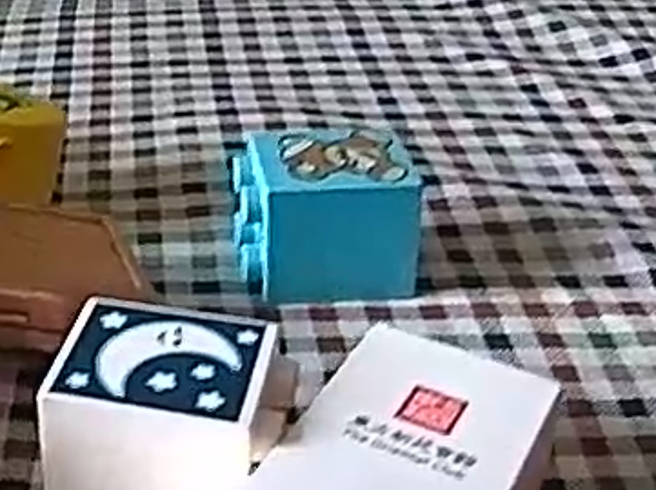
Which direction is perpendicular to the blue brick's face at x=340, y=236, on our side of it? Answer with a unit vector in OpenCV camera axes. x=0.17, y=0.47, z=-0.86
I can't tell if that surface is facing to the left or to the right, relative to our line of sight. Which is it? right
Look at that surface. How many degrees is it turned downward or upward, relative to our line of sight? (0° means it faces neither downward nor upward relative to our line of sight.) down by 28 deg
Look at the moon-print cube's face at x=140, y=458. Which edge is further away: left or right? left
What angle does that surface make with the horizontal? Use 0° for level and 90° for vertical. 86 deg
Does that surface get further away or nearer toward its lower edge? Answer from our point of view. further away
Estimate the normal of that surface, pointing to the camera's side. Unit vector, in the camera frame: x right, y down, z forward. x=-0.13, y=0.45, z=-0.88
